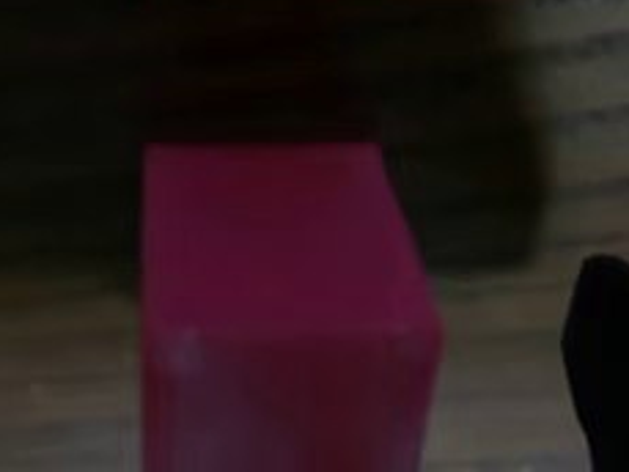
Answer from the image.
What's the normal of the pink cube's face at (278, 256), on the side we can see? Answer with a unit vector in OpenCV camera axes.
(0.07, -0.79, -0.61)
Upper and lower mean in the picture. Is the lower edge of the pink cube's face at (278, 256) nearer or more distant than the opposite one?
nearer
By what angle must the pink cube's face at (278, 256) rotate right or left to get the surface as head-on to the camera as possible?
turn it 5° left
